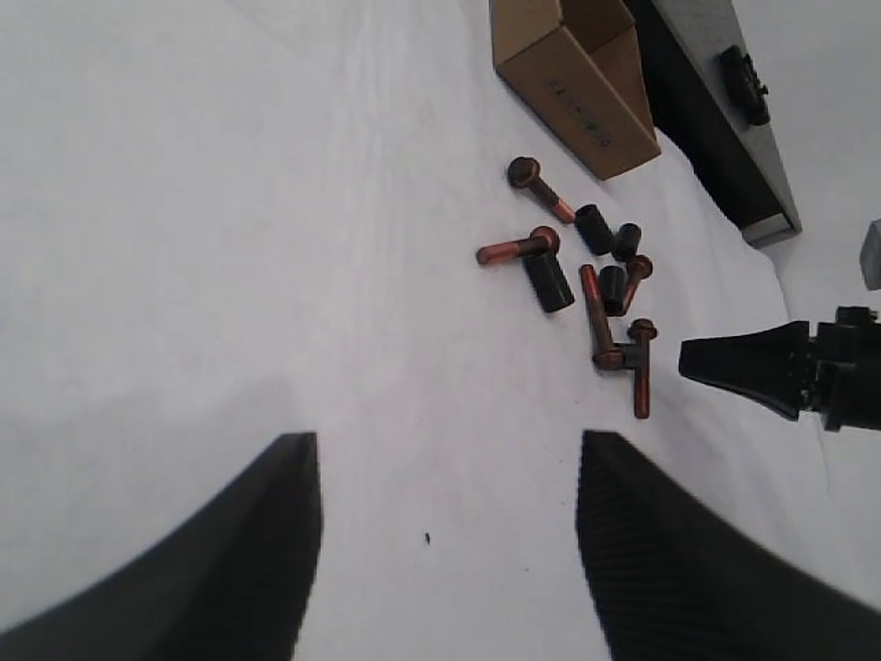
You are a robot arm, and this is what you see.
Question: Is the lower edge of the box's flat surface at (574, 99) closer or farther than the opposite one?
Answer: farther

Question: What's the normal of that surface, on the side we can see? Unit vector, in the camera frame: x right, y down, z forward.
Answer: [-0.06, 0.85, -0.53]

